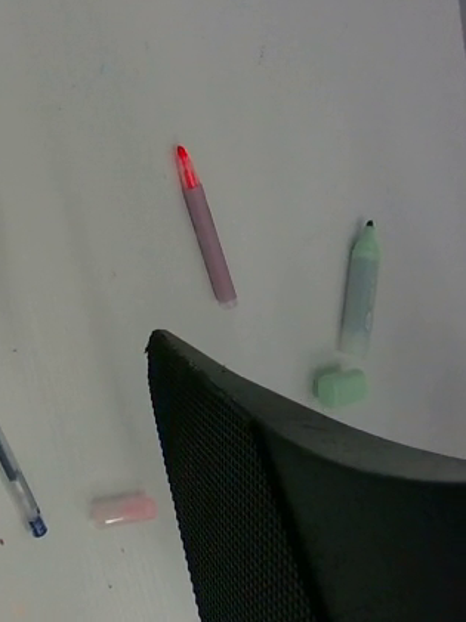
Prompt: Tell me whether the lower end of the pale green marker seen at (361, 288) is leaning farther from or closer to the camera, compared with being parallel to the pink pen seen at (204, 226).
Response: Closer to the camera

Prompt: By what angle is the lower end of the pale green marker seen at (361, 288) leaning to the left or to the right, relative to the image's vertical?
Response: To the left by 8 degrees

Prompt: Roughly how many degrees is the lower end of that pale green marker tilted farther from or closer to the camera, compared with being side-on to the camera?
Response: Closer to the camera by 9 degrees

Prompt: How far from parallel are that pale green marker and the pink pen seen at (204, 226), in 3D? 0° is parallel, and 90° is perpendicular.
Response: 36 degrees

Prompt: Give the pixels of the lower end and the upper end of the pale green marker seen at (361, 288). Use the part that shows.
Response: (352, 355) and (370, 220)

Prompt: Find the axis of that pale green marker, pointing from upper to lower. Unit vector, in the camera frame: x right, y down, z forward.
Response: (-0.15, 0.98, -0.09)

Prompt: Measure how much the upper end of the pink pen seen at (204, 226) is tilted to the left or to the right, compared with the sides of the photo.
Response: To the left by 18 degrees

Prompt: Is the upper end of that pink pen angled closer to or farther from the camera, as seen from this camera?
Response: Closer to the camera

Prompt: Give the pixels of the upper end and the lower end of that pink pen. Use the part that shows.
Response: (178, 145) and (230, 307)

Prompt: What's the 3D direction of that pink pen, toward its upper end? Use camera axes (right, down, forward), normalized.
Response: (-0.26, -0.89, -0.37)

